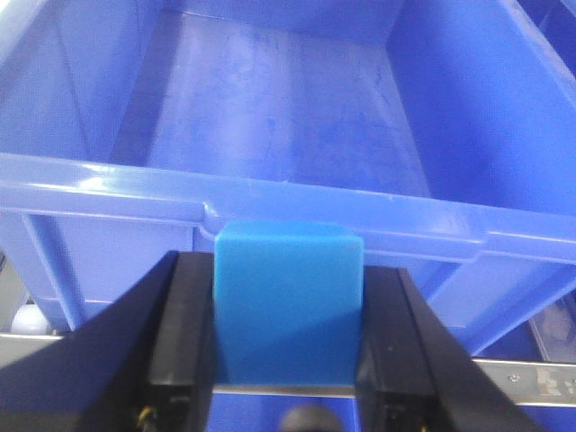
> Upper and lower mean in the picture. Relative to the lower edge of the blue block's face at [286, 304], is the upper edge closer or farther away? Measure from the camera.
Closer.
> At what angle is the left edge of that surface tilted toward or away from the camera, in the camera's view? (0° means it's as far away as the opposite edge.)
3° toward.
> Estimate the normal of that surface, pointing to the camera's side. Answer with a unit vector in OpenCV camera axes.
x=0.05, y=0.28, z=-0.96
